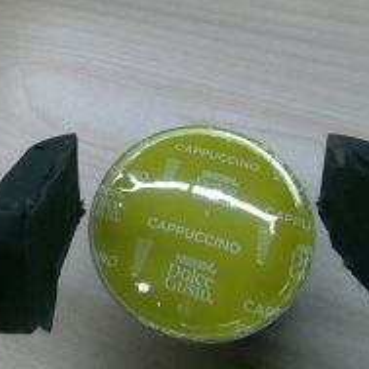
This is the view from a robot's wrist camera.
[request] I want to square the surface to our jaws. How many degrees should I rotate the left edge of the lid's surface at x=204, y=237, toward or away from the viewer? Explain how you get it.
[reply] Normal (right, down, forward): [-0.01, -0.39, -0.92]
Line between the fingertips: [1.00, 0.00, 0.06]
Result: turn it 4° toward the viewer
